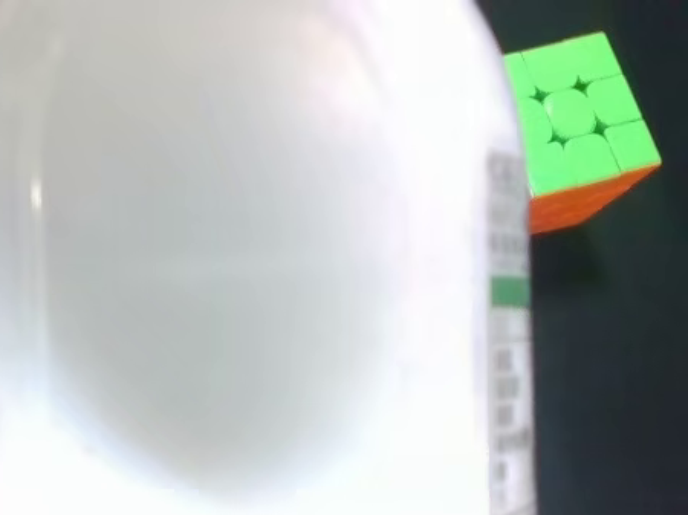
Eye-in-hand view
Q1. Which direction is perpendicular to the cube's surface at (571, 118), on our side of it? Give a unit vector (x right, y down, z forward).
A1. x=0.24, y=-0.31, z=-0.92

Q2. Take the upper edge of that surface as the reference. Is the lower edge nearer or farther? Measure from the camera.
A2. nearer

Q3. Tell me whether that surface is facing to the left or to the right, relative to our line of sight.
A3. right

